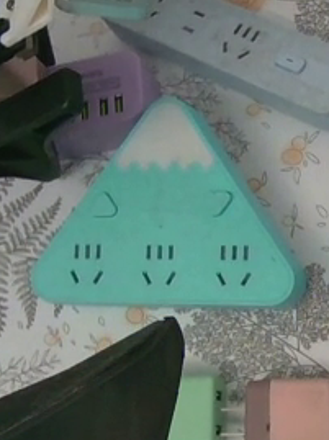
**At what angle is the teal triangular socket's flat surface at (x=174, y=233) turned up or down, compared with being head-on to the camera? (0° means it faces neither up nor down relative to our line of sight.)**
up by 7°

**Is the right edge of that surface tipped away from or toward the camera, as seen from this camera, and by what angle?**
toward by 23°

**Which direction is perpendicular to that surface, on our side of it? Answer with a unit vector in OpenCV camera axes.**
(-0.40, -0.14, -0.91)

